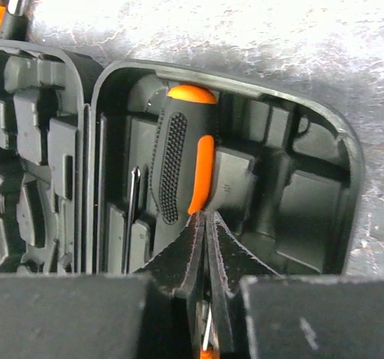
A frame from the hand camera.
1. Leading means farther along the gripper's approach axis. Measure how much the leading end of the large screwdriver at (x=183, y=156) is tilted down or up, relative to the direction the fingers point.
53 deg up
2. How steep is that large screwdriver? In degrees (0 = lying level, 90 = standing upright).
4 deg
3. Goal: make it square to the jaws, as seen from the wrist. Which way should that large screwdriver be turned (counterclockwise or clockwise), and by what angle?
turn it 11 deg counterclockwise
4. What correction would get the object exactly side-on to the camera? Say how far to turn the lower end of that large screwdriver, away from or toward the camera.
turn it 10 deg toward the camera
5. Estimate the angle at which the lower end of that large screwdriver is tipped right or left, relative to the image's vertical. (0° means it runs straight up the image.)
7 deg left
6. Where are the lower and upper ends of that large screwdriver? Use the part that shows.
(x=174, y=224) and (x=192, y=85)
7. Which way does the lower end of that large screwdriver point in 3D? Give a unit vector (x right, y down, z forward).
x=-0.13, y=0.96, z=0.24
